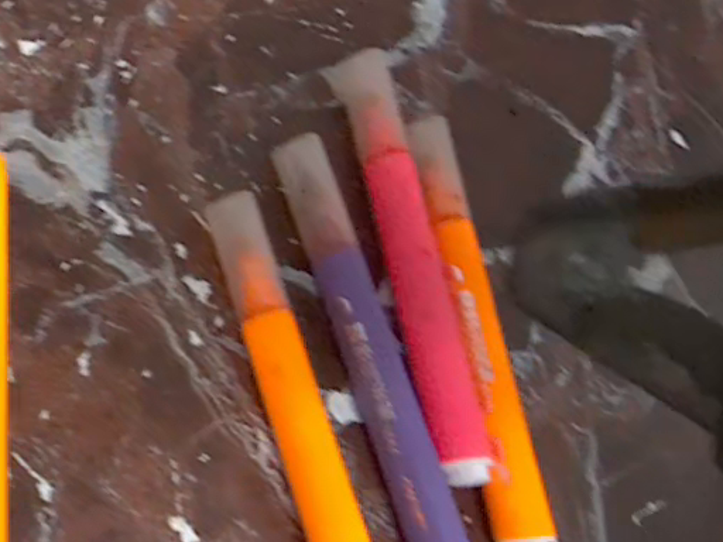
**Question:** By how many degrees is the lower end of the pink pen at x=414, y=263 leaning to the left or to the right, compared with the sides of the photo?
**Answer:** 14° right

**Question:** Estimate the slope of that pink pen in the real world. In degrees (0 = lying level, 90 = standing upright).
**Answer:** 1°

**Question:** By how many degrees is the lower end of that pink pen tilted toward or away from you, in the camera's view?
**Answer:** 18° toward

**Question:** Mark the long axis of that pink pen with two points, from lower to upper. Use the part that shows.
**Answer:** x=472, y=487 and x=359, y=51

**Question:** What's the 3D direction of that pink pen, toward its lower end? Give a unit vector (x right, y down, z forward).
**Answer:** (0.21, 0.93, -0.30)

